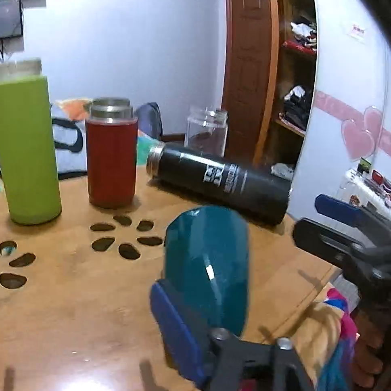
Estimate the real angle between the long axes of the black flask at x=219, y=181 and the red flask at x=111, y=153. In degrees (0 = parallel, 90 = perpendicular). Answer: 87 deg.
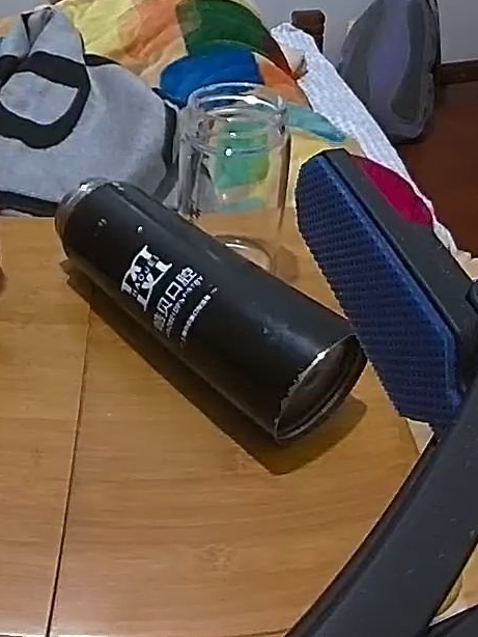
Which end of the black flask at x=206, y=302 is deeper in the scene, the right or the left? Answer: The left end.
